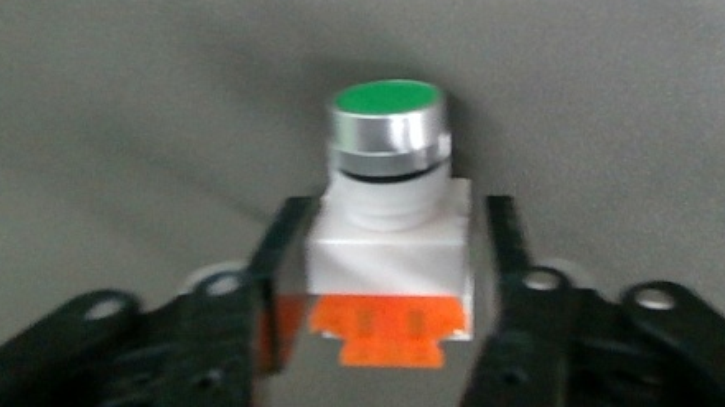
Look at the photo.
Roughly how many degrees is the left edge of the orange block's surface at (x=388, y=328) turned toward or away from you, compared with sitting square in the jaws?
1° away
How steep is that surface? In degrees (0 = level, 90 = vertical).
7°
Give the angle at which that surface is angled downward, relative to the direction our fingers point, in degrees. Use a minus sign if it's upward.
3
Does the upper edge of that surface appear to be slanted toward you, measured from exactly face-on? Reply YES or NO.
YES
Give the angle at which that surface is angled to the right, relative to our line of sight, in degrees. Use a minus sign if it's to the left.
-6
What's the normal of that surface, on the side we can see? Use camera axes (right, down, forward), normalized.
x=-0.13, y=0.40, z=-0.91
